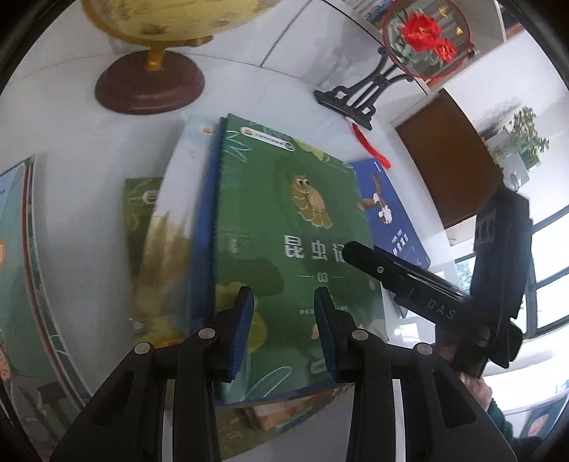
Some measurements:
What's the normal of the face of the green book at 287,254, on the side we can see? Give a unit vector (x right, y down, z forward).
[0.54, -0.36, -0.76]

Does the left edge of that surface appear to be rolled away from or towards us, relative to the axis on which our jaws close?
towards

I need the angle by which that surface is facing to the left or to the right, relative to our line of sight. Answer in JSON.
{"direction": "right", "degrees": 35}

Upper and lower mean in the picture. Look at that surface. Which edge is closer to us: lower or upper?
lower

